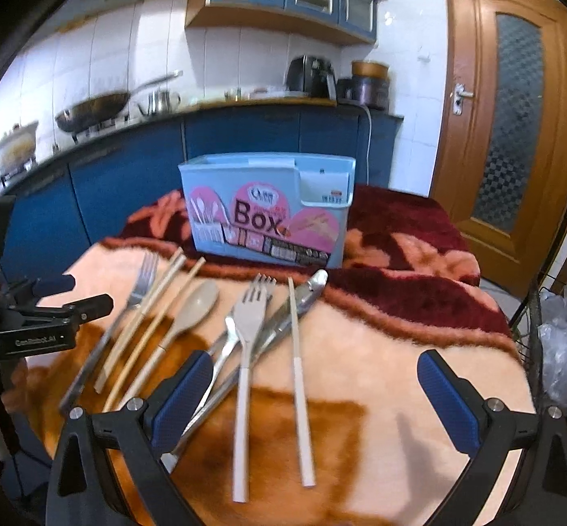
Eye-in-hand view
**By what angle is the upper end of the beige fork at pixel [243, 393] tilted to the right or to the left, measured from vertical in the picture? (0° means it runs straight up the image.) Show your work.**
Ends: upper [254, 282]; lower [241, 502]
Result: to the right by 3 degrees

